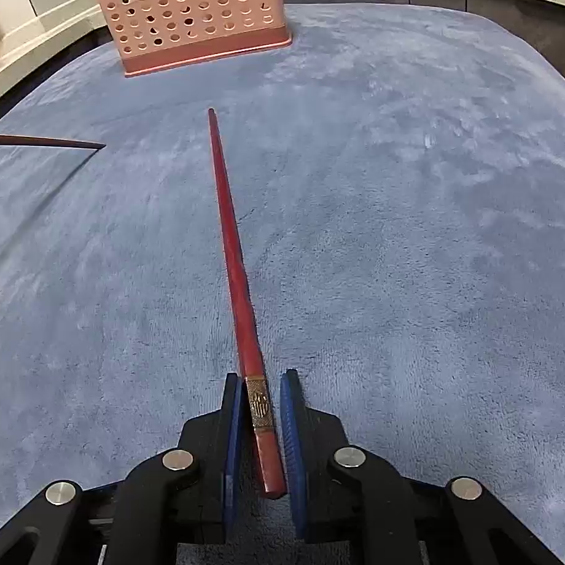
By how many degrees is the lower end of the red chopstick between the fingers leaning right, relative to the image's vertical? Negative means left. 10
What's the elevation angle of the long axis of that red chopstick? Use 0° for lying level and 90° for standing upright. 1 degree.
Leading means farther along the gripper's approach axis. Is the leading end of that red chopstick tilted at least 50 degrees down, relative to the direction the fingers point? Nope.
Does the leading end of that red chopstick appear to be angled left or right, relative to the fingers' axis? Left.
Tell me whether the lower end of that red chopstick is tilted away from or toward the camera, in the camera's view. Toward.
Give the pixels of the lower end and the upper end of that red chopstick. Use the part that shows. (277, 497) and (210, 108)
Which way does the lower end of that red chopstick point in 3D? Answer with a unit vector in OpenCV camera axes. [0.20, 0.76, -0.62]
